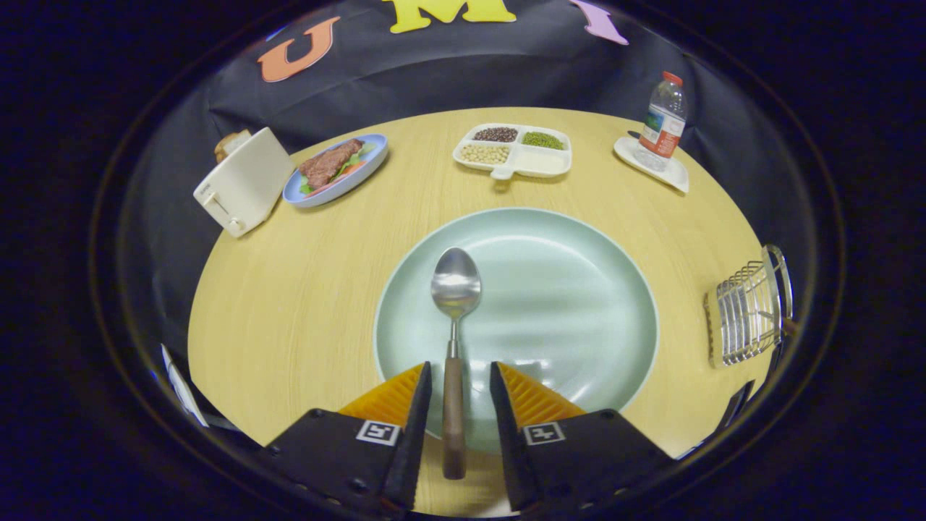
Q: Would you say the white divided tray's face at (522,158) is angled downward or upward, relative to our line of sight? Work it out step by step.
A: Normal (right, down, forward): [-0.10, -0.52, -0.85]
Result: Upward
